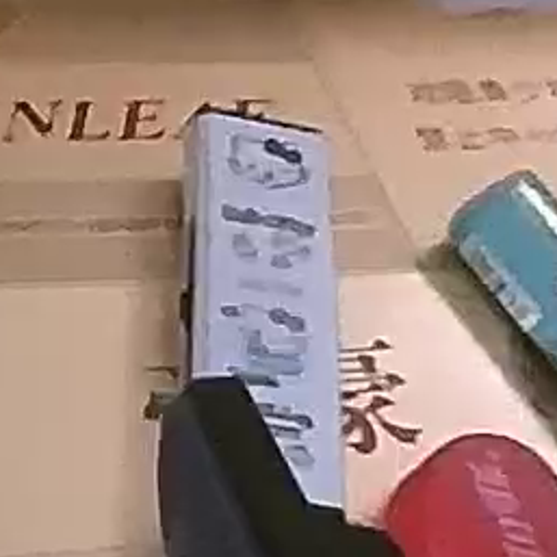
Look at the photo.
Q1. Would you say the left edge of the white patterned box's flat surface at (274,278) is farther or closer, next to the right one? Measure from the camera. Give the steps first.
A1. Normal (right, down, forward): x=0.36, y=-0.57, z=-0.74
Result: closer

